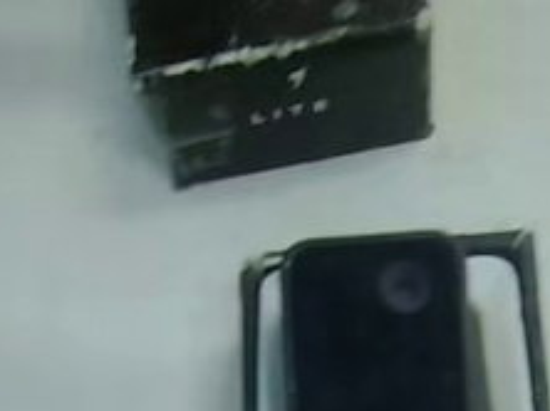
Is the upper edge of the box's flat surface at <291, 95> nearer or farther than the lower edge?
Nearer.
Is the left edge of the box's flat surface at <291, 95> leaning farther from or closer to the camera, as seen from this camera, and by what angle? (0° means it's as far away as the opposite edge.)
7° closer.
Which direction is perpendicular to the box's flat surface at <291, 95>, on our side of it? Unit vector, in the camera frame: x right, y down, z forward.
(0.09, 0.73, -0.68)
